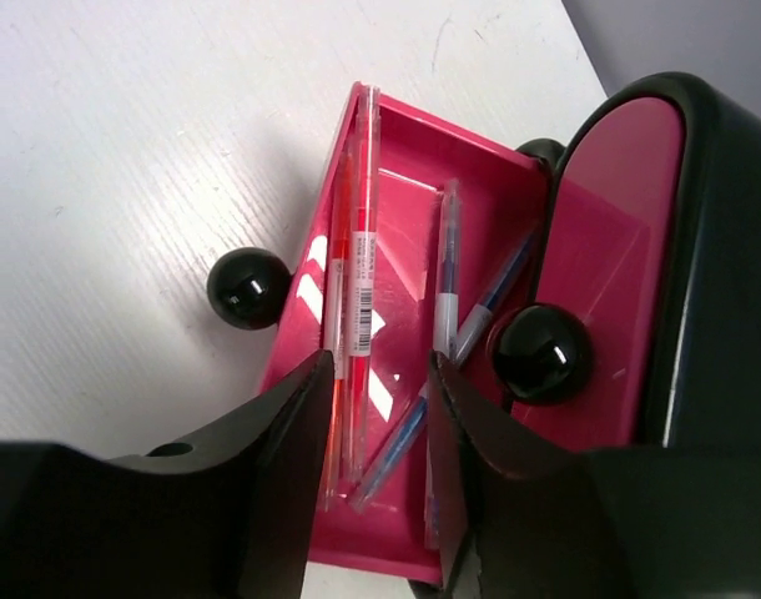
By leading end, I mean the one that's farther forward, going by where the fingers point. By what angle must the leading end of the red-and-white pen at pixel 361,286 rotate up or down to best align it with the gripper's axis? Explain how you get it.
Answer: Ends: upper 371,86; lower 352,481
Axis, lower to upper (right, down, forward): (0.05, -0.99, -0.14)
Fingers: (0.03, -0.77, 0.64)
Result: Turn it down by 48 degrees
